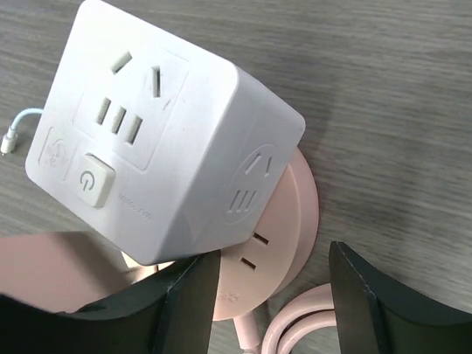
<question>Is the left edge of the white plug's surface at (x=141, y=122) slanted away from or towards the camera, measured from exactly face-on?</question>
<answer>away</answer>
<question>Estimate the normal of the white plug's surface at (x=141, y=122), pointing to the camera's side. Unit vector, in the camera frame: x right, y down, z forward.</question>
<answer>x=-0.46, y=-0.07, z=-0.88</answer>
